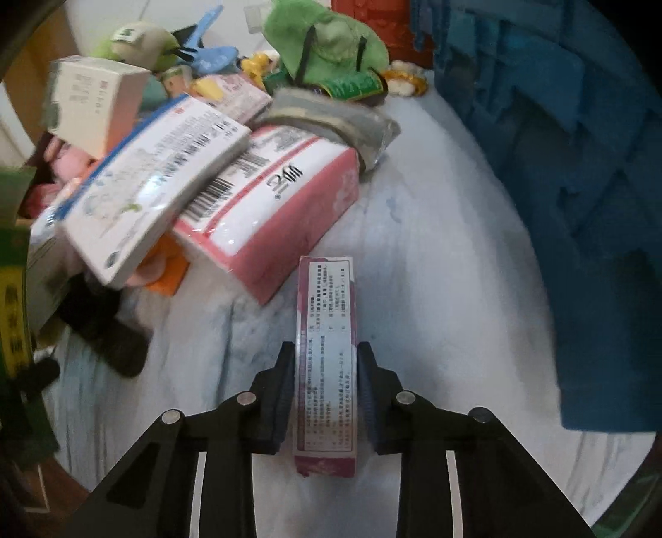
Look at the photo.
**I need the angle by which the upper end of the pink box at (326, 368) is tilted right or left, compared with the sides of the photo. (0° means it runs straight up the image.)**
0 degrees

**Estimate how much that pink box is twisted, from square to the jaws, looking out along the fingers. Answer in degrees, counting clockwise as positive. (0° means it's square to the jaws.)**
0

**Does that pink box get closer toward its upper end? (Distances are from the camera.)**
no

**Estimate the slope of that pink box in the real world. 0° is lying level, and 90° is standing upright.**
1 degree

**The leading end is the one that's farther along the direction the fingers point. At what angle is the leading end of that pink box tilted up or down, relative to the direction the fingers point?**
up by 49 degrees

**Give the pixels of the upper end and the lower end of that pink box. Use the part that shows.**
(326, 257) and (326, 477)

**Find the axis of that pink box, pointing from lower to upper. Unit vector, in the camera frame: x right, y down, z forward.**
x=-0.01, y=-0.87, z=0.49

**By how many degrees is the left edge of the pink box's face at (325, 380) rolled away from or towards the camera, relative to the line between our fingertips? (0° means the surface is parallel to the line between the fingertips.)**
away by 3 degrees

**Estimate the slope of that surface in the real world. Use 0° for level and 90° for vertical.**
2 degrees

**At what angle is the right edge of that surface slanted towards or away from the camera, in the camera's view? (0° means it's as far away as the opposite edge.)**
towards by 2 degrees

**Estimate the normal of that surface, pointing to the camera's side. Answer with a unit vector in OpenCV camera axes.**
x=-0.02, y=-0.47, z=-0.88

